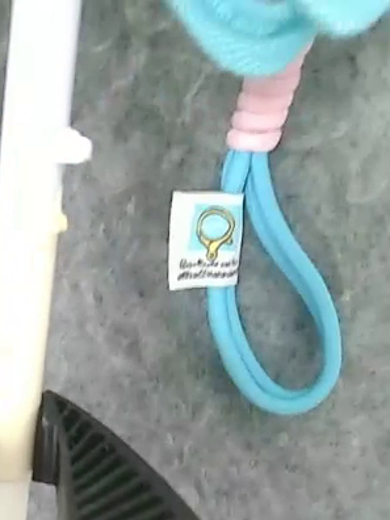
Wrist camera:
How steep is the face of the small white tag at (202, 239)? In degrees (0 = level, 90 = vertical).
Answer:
2 degrees.
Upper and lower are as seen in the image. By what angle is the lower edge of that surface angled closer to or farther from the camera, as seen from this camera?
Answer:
Farther by 6 degrees.
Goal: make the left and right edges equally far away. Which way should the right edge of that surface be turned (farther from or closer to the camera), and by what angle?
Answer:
Turn it closer to the camera by 19 degrees.
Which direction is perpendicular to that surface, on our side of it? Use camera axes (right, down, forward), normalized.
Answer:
(0.31, 0.13, -0.94)
